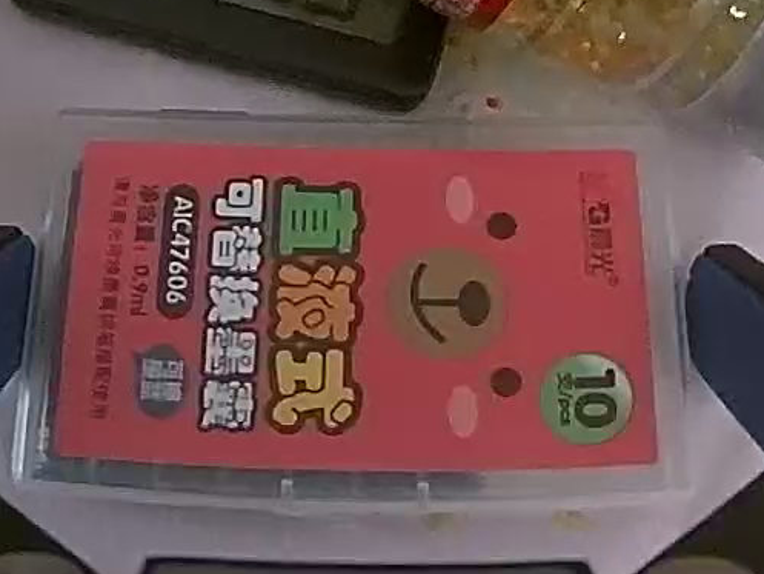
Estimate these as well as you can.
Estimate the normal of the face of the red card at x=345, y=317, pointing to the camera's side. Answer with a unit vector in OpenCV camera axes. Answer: (0.03, -0.28, -0.96)
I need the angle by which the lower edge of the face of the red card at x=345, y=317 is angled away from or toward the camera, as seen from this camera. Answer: toward the camera by 14 deg
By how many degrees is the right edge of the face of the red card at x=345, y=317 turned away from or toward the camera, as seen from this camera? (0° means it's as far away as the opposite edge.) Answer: 0 deg
